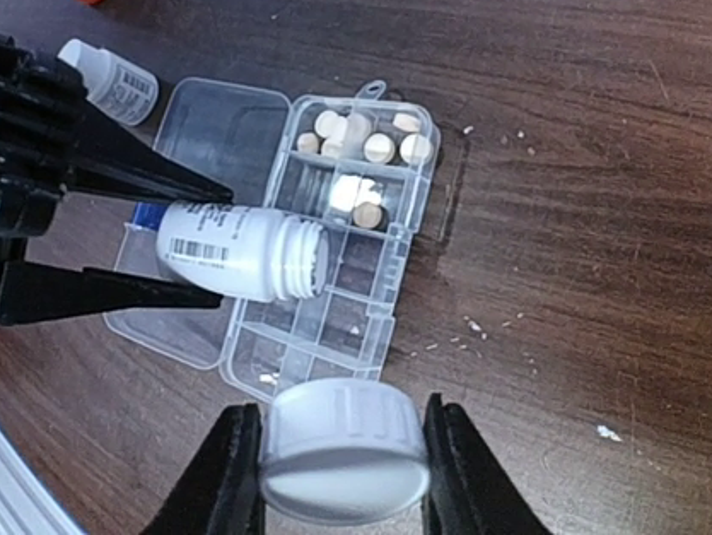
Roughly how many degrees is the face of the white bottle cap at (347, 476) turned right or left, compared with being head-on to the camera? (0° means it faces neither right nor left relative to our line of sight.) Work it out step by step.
Normal (right, down, forward): [0.06, 0.56, -0.82]
Result: 5 degrees right

